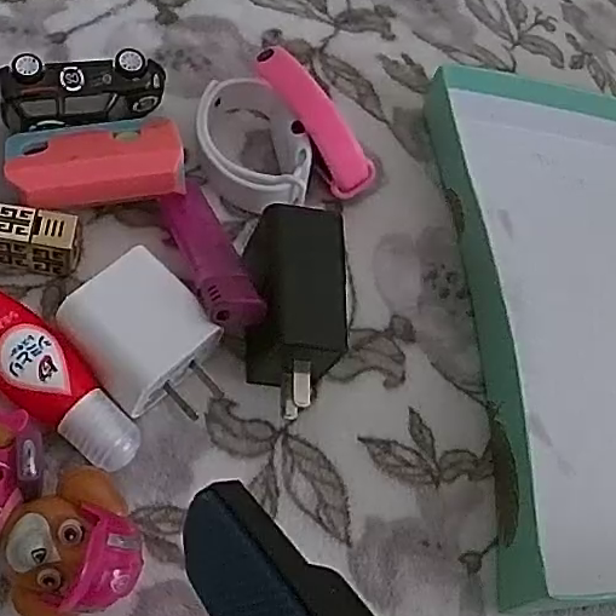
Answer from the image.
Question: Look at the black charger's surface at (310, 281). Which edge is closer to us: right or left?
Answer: left

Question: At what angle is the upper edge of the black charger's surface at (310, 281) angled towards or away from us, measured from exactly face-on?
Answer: 26 degrees away

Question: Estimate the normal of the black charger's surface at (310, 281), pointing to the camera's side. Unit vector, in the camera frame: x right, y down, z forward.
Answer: x=0.36, y=-0.38, z=-0.85

